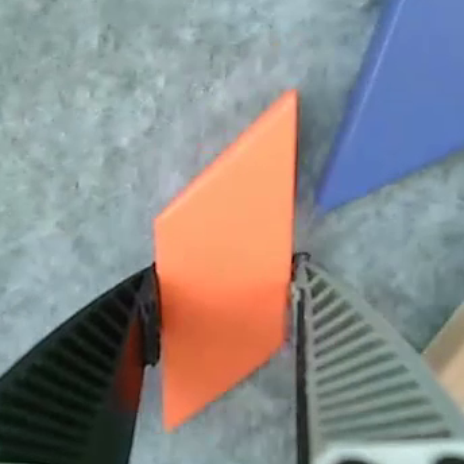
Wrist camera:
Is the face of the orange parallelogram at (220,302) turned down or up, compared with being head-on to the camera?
down

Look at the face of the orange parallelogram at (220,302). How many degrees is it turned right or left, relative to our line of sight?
left by 3°

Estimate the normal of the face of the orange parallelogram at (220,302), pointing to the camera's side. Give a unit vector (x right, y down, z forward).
[-0.03, 0.41, -0.91]

